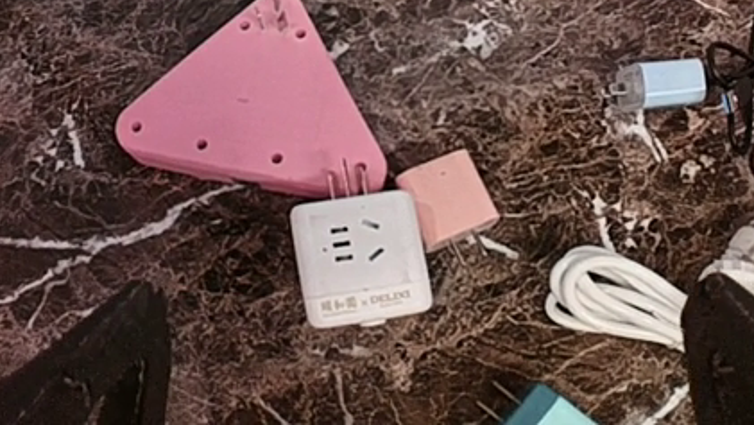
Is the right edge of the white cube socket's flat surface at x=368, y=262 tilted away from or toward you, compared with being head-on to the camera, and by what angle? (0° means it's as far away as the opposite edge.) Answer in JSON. {"direction": "away", "degrees": 2}
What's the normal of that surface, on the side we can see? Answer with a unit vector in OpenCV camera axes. x=0.04, y=-0.10, z=-0.99
